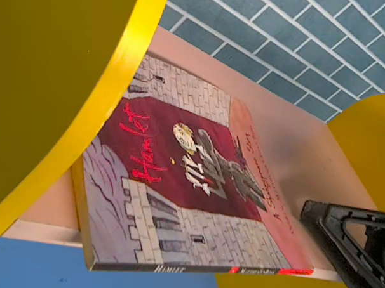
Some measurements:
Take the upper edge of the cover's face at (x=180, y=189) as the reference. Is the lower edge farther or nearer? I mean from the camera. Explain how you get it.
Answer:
Normal (right, down, forward): (0.71, -0.49, -0.50)
Result: nearer
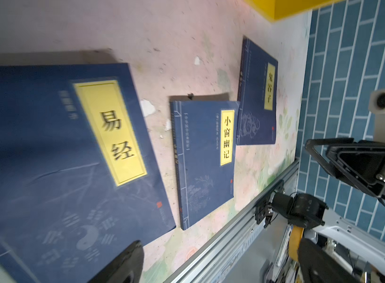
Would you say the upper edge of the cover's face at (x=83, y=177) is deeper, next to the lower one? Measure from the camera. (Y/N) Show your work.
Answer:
Normal (right, down, forward): (0.58, 0.15, -0.80)
Result: N
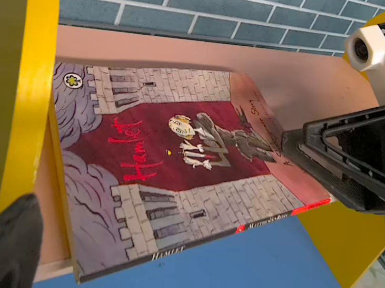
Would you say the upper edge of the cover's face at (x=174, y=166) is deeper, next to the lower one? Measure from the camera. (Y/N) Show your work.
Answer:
Normal (right, down, forward): (0.39, -0.62, -0.68)
Result: Y
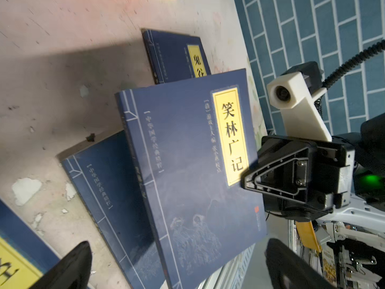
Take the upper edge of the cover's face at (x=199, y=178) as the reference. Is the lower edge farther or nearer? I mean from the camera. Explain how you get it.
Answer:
Normal (right, down, forward): (0.51, 0.08, -0.86)
Result: farther
